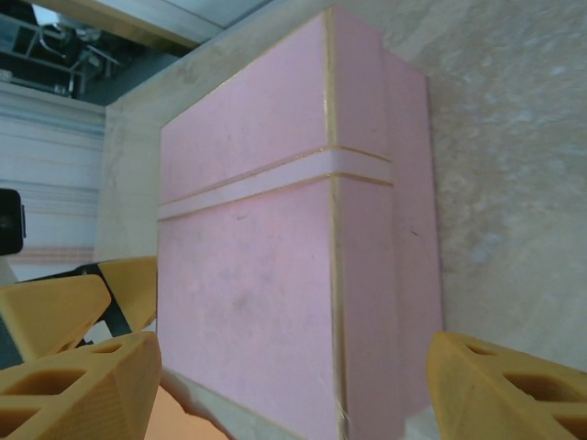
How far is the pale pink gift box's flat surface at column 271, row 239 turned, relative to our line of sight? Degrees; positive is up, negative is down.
3

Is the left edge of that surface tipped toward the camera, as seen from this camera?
No

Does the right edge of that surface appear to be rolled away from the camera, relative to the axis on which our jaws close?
No

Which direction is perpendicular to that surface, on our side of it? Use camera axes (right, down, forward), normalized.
[-0.74, -0.06, -0.67]

